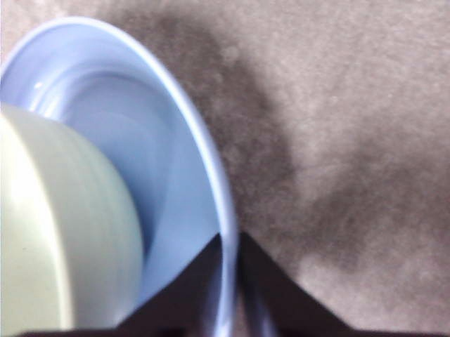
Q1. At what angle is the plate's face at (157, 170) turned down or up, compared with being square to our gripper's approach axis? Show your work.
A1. Normal (right, down, forward): x=-0.59, y=0.09, z=-0.81
Fingers: x=0.01, y=-0.36, z=0.93
Result: Up by 14°

